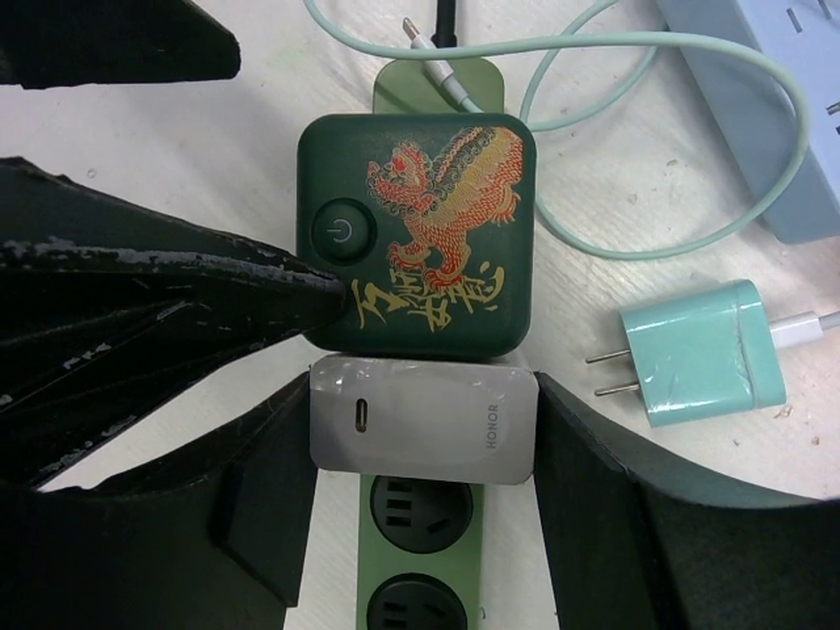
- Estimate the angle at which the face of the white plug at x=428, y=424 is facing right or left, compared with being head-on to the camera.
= Left by 6 degrees
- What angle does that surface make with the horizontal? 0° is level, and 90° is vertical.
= 4 degrees
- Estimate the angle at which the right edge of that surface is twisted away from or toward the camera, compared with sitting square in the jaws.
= Toward by 6 degrees
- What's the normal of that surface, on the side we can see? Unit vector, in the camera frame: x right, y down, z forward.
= [-0.12, 0.02, -0.99]
